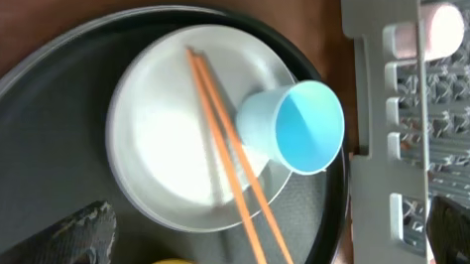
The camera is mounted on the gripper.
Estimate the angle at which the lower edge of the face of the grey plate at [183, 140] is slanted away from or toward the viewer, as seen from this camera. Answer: Away from the viewer by 7 deg
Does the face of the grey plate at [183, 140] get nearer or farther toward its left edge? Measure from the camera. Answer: Nearer
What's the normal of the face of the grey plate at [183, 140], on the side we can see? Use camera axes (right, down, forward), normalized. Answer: [0.42, 0.09, -0.90]
